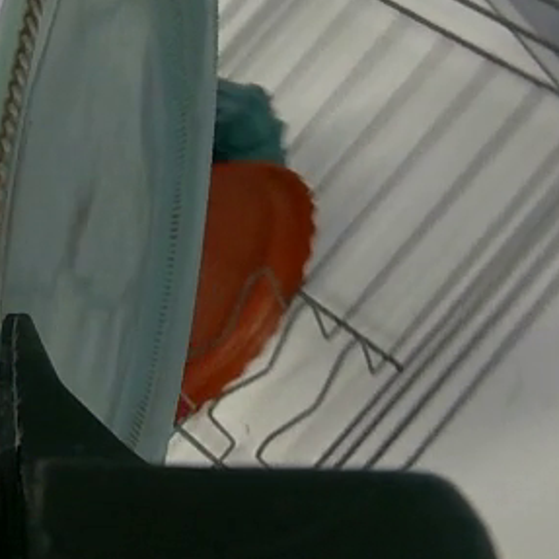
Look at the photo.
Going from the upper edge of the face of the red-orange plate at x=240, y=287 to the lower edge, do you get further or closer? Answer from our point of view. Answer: further
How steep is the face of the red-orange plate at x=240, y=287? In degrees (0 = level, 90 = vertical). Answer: 60 deg
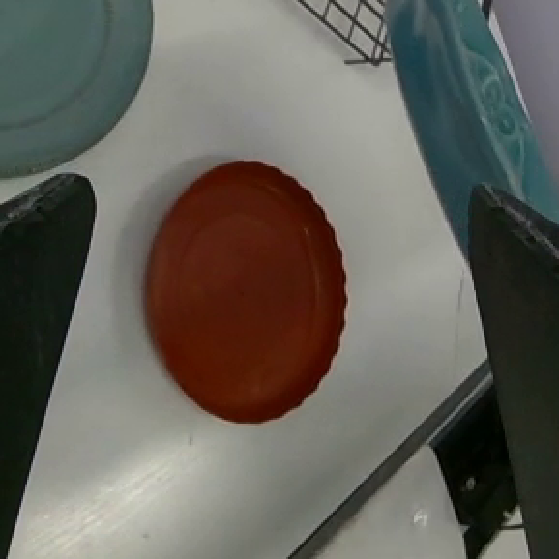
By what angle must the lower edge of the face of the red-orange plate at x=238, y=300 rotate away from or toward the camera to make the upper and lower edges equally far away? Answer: turn it 3 deg away from the camera
